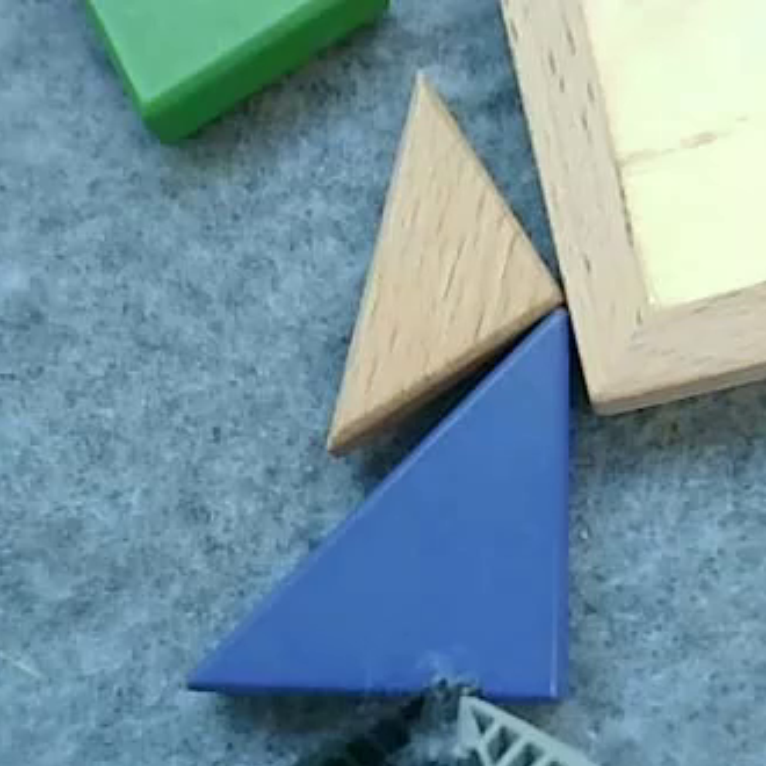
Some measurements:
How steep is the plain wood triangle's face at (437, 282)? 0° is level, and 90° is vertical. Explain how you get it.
Normal (right, down, forward): [-0.25, -0.22, -0.94]
Up: [-0.25, -0.21, -0.95]
Result: 1 degree

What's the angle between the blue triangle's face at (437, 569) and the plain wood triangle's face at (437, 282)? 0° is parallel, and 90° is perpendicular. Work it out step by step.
Normal (right, down, forward): [-0.22, -0.24, -0.95]
Other normal: [-0.25, -0.22, -0.94]
Result: 2 degrees

